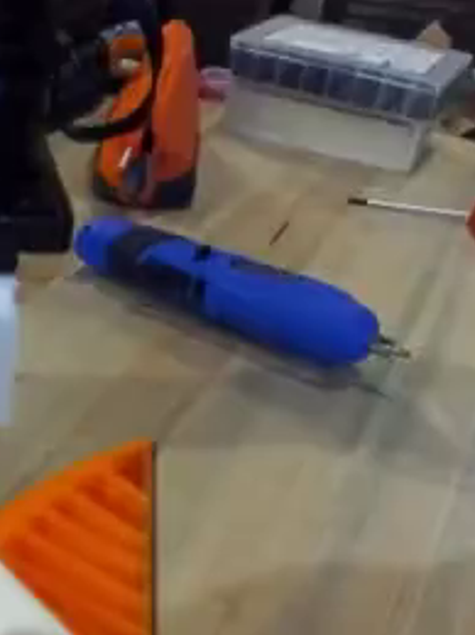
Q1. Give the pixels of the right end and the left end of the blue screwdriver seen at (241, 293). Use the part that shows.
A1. (406, 356) and (78, 232)

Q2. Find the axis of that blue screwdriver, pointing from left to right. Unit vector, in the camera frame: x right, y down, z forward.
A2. [0.86, 0.34, -0.38]

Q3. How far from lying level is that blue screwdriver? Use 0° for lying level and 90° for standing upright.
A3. 1°.

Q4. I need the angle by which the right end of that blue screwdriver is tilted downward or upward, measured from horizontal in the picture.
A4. 21° down.

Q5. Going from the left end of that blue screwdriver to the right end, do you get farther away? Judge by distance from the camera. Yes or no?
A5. No.

